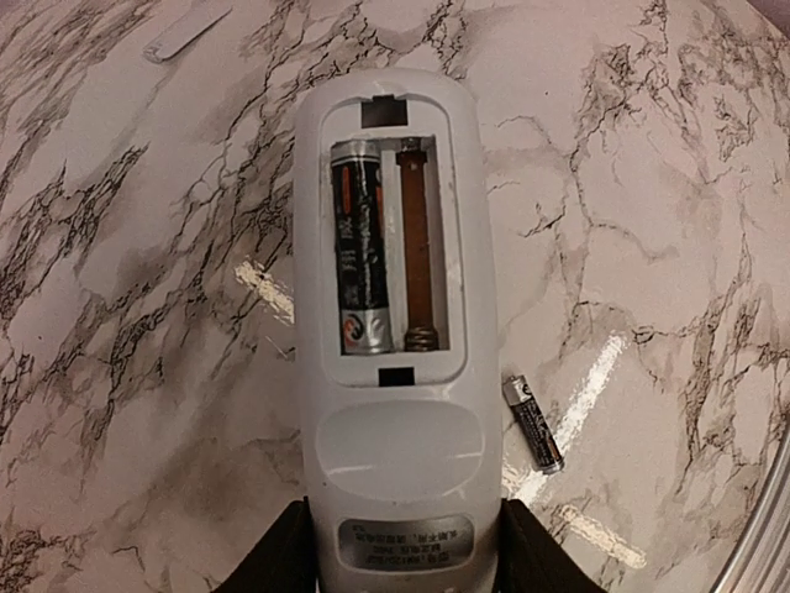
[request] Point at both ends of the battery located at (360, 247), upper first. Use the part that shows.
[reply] (353, 140) and (369, 354)
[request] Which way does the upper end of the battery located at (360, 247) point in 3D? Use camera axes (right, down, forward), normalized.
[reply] (-0.08, -0.99, 0.08)
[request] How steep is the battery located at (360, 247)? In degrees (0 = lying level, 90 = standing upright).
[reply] 9 deg.
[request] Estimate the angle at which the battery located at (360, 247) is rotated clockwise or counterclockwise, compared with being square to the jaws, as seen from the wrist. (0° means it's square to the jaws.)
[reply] 4 deg CCW.
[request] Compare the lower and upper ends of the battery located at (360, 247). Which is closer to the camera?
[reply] Lower.
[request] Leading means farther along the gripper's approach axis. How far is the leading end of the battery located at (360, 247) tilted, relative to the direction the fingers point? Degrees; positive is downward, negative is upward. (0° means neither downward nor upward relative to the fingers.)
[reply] -63
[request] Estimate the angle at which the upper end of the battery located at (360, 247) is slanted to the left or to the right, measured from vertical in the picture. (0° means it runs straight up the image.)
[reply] 4 deg left.
